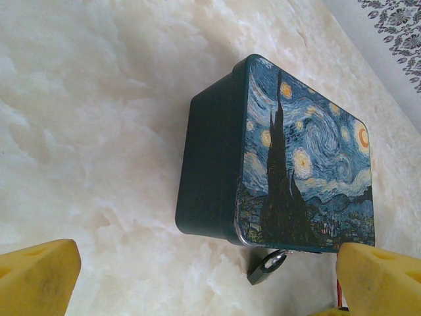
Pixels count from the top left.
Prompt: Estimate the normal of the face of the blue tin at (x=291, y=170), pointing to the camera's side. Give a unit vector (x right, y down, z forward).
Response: (0.58, -0.16, -0.80)

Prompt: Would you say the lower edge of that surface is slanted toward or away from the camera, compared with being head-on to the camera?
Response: Toward.

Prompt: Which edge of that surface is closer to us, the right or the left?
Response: Left.

